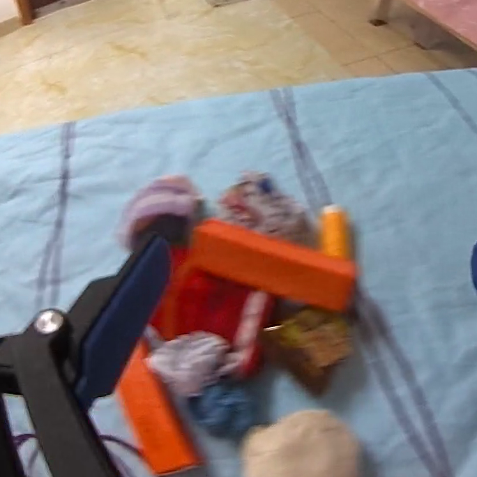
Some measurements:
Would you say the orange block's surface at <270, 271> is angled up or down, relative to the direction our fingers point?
up
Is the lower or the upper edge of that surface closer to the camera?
the upper edge
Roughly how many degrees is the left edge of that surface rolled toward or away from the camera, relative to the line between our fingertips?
away from the camera by 4 degrees
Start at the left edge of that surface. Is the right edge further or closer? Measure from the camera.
closer
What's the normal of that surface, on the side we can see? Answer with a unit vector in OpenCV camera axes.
x=-0.26, y=0.26, z=-0.93
